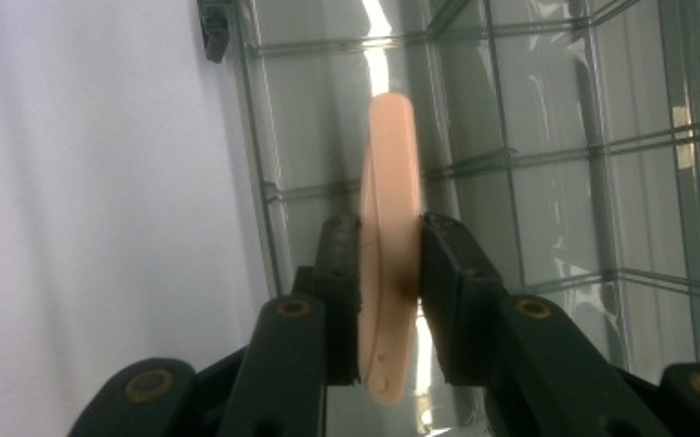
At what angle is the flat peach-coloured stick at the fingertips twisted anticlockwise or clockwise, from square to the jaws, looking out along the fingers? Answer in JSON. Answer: {"direction": "clockwise", "degrees": 1}
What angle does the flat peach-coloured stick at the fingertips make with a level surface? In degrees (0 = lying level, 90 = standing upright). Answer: 6°
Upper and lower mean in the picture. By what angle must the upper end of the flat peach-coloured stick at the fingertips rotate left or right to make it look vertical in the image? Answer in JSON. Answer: {"turn": "left", "degrees": 3}
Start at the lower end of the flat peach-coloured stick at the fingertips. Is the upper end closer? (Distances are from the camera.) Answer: Yep
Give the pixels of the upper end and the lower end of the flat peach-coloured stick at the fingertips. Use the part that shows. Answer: [396, 91] and [382, 403]
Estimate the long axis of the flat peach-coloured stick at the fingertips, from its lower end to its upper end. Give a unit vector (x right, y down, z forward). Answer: [0.03, -0.99, -0.14]
